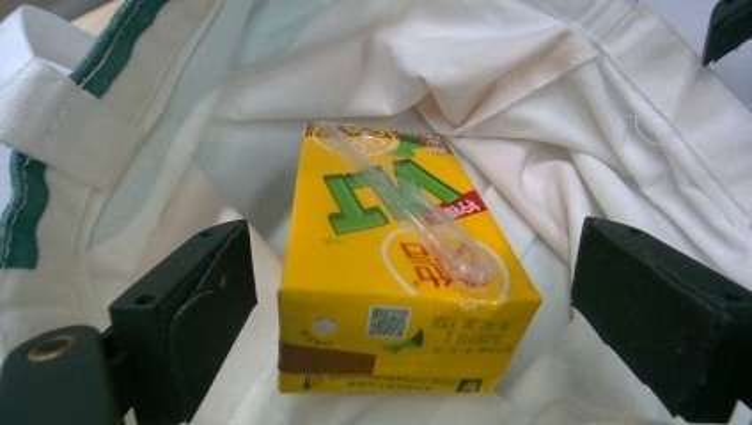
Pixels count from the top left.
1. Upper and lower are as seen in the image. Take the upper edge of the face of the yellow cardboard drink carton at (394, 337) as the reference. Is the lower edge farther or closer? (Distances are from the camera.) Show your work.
Normal (right, down, forward): x=0.06, y=0.47, z=-0.88
Result: Farther.
